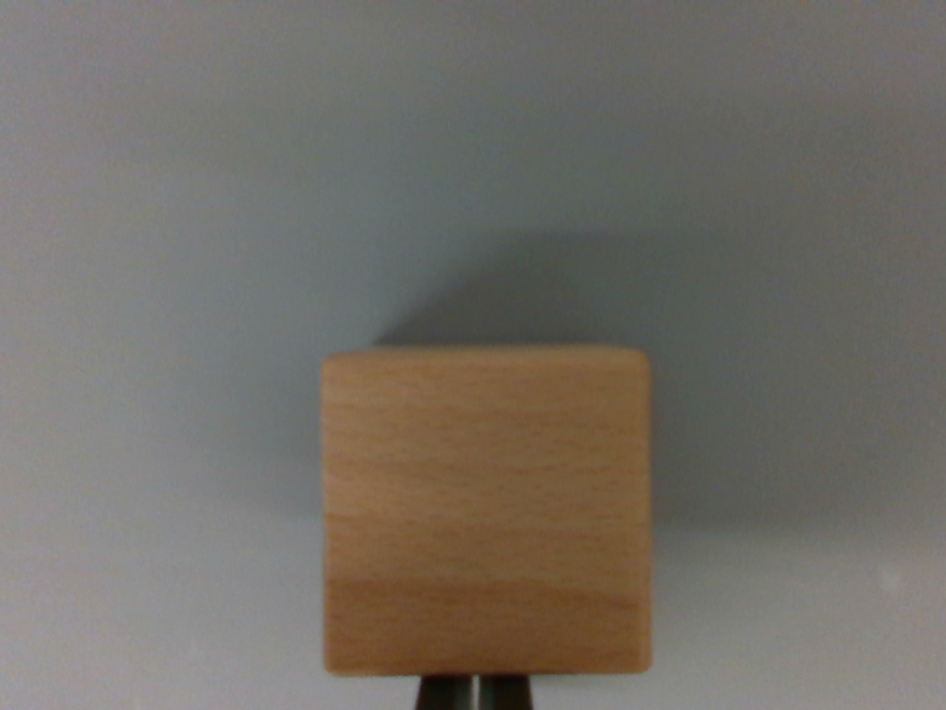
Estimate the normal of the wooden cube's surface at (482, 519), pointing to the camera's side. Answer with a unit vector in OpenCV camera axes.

(-0.05, 0.03, -1.00)

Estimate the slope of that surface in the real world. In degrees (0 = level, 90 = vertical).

2 degrees.

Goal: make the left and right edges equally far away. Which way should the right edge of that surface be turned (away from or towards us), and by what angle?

Turn it away from us by 2 degrees.

